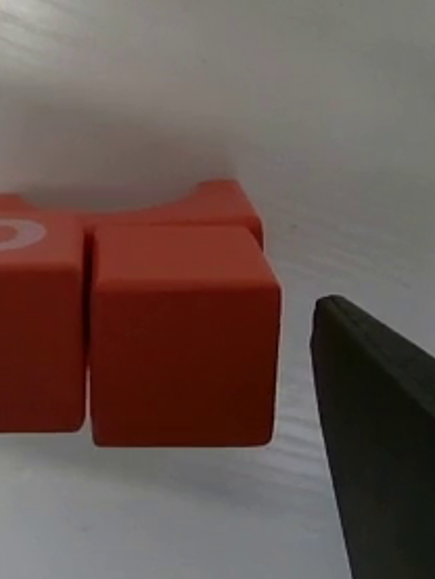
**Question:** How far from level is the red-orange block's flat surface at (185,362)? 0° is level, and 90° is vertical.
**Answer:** 1 deg.

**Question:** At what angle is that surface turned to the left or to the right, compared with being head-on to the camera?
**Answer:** 6 deg right.

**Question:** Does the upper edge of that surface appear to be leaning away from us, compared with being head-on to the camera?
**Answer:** Nope.

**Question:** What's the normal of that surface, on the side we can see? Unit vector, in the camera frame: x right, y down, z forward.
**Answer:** x=0.13, y=0.40, z=-0.91

